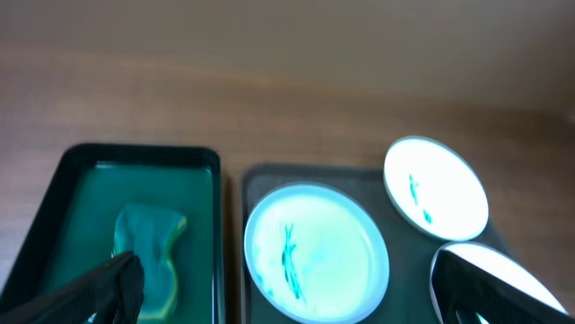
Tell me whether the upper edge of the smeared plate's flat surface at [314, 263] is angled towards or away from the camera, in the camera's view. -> Away.
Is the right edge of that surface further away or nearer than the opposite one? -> Further away.
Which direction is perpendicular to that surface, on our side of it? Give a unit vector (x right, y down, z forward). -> (0.22, -0.64, -0.74)
